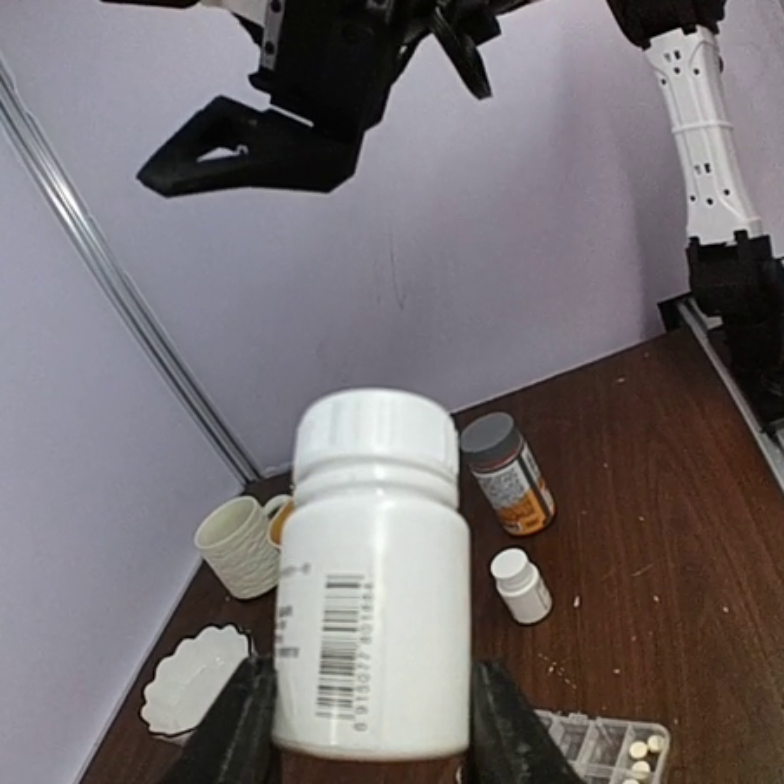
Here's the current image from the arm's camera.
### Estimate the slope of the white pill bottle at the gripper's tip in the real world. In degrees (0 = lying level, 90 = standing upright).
29 deg

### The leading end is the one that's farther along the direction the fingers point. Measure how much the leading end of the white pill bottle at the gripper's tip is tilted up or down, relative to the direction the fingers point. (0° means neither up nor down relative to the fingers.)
34 deg up

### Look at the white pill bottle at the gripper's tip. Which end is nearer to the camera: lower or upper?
The lower end

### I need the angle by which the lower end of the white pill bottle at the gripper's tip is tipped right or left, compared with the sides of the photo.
1 deg left

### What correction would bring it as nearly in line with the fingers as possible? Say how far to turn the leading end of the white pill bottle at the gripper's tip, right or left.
Turn it 1 deg left

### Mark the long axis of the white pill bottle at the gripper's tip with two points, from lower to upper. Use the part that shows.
(372, 760) and (380, 389)

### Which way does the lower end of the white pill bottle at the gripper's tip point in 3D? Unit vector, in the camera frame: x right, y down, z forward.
(0.00, 0.86, -0.51)

